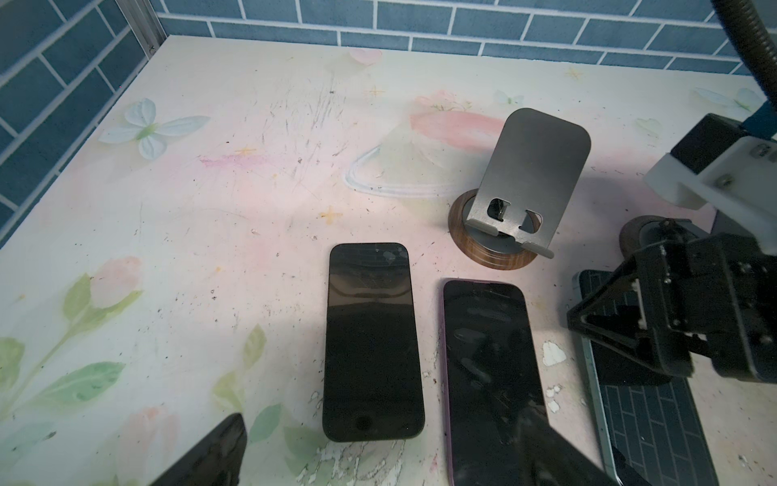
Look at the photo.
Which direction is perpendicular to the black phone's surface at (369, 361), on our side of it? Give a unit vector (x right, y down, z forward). (0.11, -0.55, -0.83)
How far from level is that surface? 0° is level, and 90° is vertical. 2 deg.
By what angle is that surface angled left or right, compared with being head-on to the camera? Right by 3 deg.
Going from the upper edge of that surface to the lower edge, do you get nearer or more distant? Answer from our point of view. Nearer.
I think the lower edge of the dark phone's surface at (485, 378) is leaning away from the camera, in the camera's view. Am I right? No.
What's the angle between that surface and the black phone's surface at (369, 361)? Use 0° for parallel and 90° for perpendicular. 4 deg.
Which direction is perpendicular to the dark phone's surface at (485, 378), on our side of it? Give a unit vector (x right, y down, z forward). (0.05, -0.55, -0.84)
